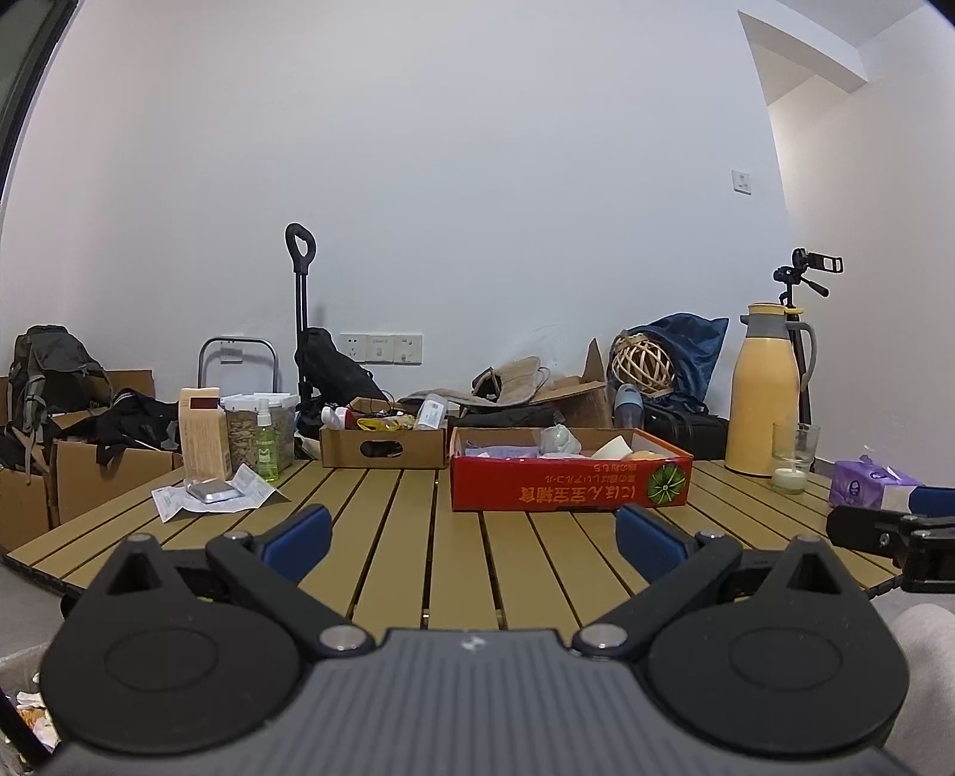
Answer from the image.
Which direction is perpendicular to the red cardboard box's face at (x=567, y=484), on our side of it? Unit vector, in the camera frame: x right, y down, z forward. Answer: (0.01, 0.14, -0.99)
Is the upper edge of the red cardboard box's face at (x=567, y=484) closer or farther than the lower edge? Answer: Closer.
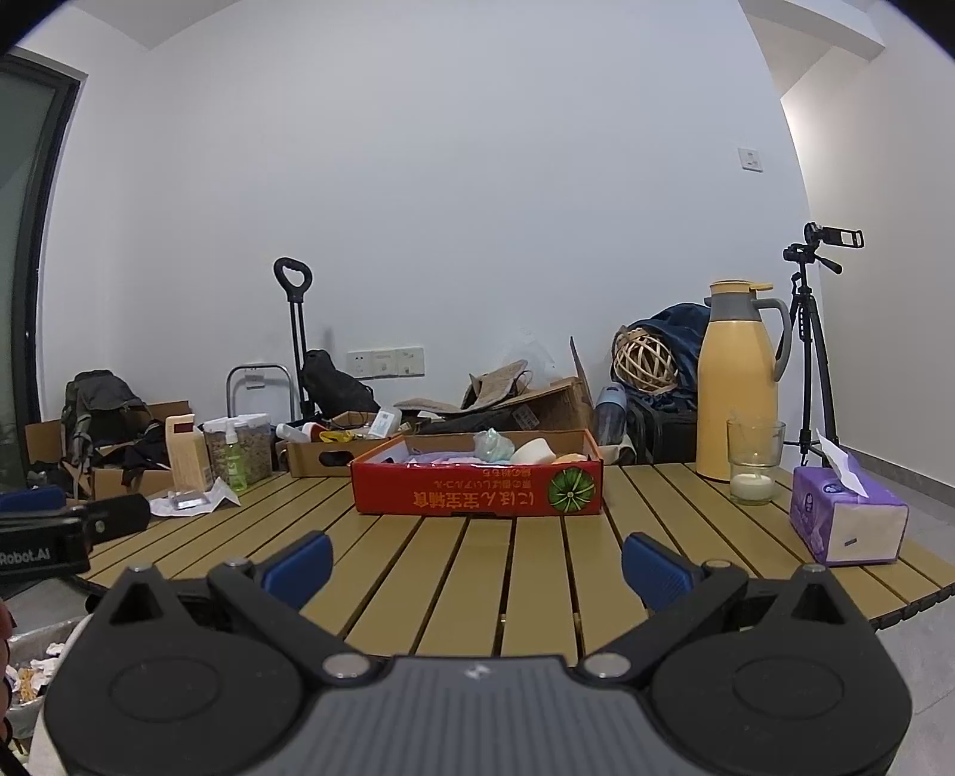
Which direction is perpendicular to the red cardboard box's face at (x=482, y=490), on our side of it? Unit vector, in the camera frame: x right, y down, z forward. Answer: (-0.16, 0.13, -0.98)
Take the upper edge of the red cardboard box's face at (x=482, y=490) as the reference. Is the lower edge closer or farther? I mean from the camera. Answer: Farther.
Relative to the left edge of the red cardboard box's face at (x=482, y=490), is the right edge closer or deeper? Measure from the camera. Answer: Closer.
